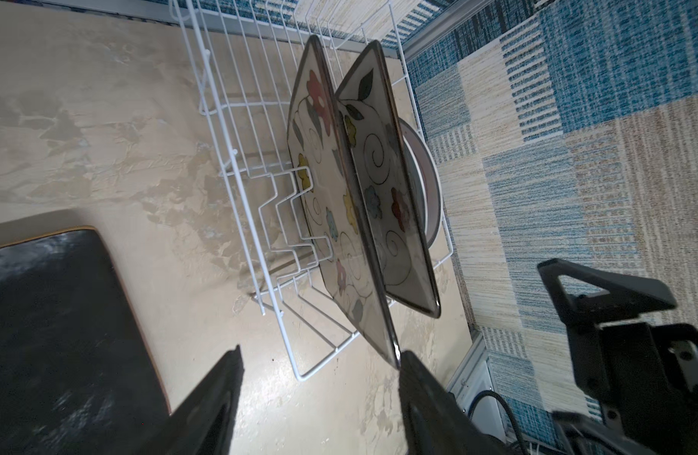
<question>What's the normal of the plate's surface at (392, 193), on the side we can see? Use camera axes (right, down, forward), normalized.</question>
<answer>(-0.92, 0.25, -0.30)</answer>
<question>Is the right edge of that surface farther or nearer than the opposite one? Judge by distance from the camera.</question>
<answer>nearer</answer>
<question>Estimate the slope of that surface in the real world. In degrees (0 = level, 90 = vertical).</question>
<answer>64 degrees</answer>
